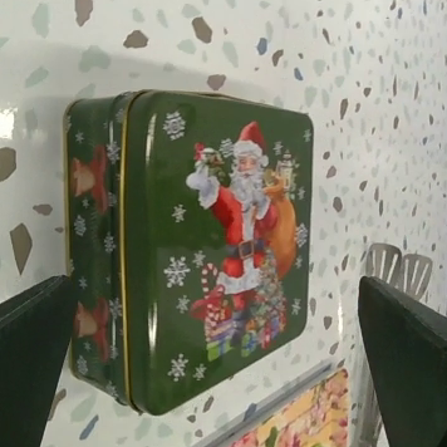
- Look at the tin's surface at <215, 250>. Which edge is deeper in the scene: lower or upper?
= The lower edge.
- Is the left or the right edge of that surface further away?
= The right edge.
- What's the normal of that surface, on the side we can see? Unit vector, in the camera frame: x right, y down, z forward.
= x=0.78, y=0.09, z=-0.62
